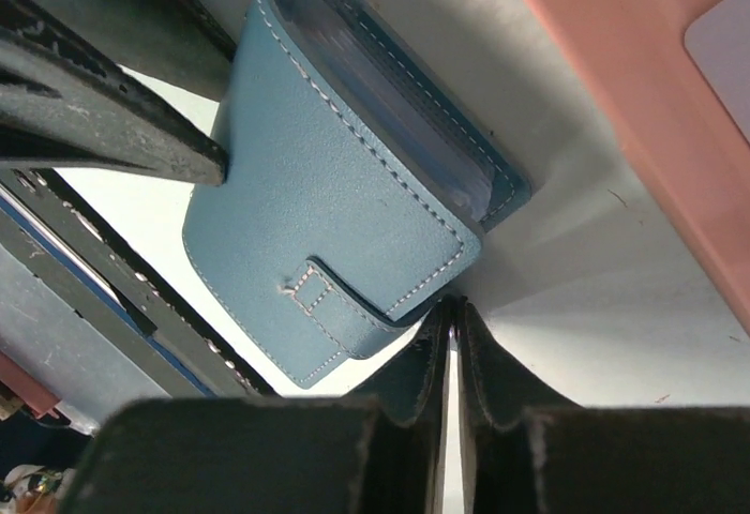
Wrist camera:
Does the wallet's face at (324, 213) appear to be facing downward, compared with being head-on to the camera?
yes

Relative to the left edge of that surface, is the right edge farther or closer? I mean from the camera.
closer

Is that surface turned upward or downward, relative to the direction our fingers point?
up

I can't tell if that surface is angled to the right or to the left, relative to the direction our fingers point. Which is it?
left

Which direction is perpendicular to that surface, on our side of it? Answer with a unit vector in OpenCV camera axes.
(-0.57, 0.44, -0.70)

